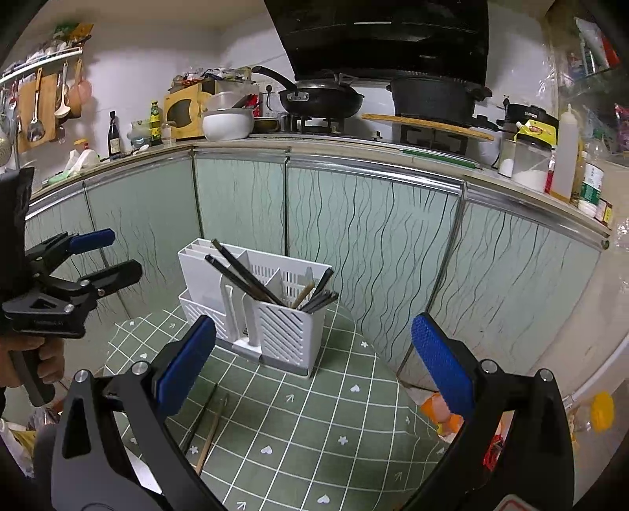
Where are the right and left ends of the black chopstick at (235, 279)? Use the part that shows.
(265, 303) and (205, 255)
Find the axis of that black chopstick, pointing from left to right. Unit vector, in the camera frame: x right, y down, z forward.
[0.50, 0.59, 0.64]
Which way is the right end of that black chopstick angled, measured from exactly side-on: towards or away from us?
Away.
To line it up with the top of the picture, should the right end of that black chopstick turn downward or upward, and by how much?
Turn it 39° up.
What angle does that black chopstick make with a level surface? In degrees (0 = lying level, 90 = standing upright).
53°.
